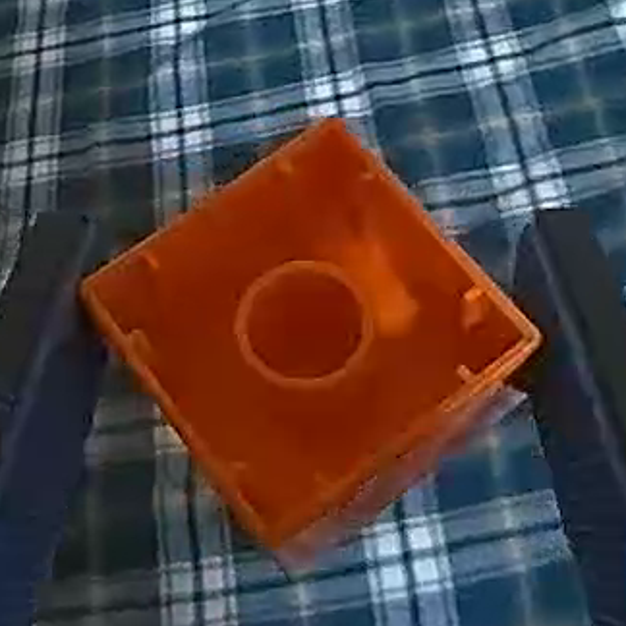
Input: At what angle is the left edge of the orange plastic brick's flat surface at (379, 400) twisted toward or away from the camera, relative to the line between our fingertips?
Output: 7° away from the camera
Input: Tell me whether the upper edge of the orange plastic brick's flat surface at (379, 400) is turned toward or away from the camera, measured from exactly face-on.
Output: Away from the camera
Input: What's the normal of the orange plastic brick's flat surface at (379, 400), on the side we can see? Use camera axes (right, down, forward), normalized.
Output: x=-0.12, y=-0.30, z=-0.95
